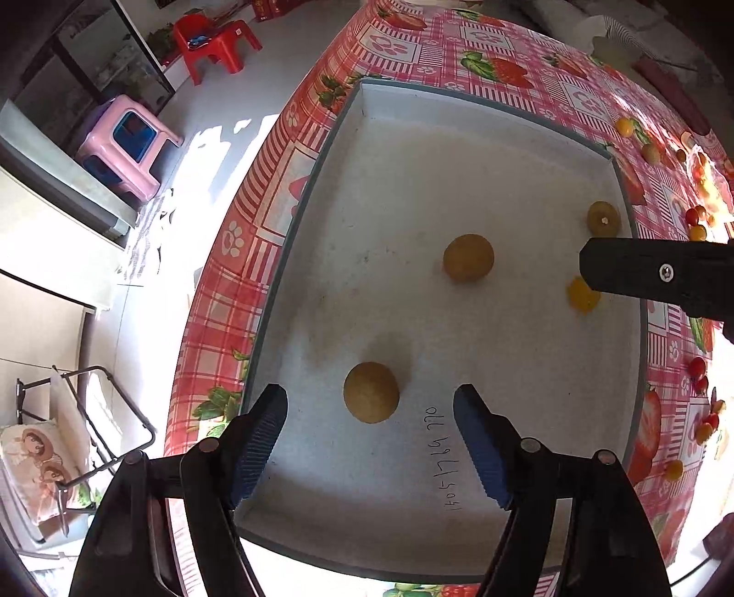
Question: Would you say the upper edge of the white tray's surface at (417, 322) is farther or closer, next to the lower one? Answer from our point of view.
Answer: farther

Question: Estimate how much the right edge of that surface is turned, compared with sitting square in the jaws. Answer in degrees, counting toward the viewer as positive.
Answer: 4

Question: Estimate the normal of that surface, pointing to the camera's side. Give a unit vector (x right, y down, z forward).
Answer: [-0.06, -0.26, -0.96]

